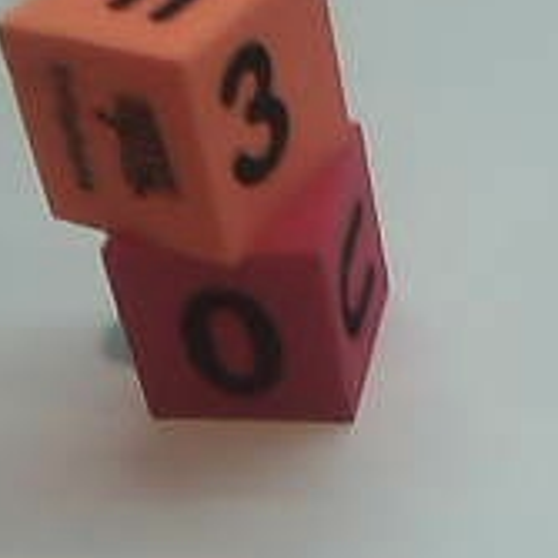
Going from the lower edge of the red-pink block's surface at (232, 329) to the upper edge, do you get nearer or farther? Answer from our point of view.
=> nearer
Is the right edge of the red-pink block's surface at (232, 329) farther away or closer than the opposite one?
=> closer
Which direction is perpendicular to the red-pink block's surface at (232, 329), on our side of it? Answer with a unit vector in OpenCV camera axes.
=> [-0.22, 0.63, -0.74]
